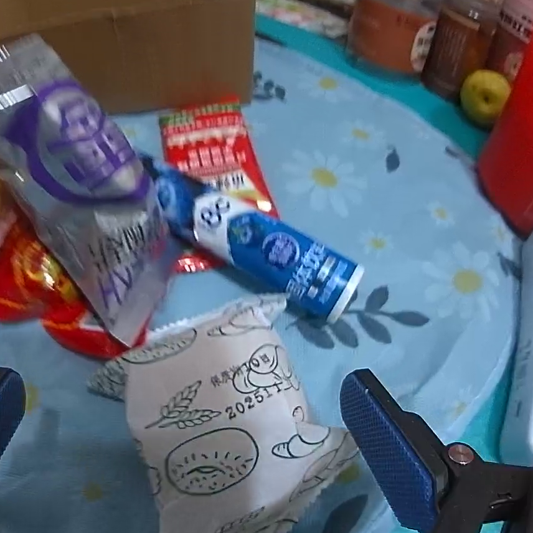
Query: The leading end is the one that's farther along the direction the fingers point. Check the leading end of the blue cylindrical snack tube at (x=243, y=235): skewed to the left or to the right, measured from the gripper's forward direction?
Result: Left.
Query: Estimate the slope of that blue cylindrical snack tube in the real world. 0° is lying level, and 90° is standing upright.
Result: 2°.
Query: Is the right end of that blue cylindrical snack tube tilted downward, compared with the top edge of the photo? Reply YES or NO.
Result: YES
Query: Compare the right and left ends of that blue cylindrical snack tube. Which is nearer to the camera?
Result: Right.
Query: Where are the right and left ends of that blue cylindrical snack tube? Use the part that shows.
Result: (x=351, y=301) and (x=134, y=172)
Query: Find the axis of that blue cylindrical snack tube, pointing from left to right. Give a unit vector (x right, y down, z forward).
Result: (0.84, 0.51, -0.19)
